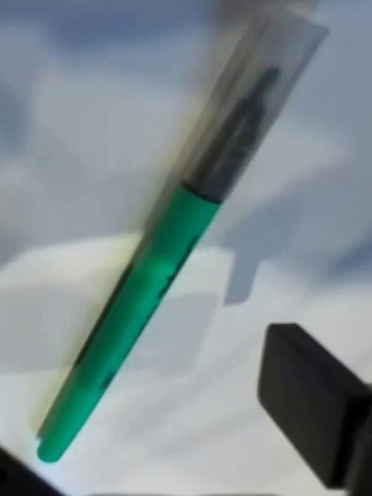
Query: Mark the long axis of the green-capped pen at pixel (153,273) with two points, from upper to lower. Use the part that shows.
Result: (278,69) and (40,459)
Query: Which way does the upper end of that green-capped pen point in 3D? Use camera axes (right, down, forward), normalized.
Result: x=0.48, y=-0.82, z=-0.32
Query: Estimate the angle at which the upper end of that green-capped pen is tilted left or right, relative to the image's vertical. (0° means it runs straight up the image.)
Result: right by 31 degrees
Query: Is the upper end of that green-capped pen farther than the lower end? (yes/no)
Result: no
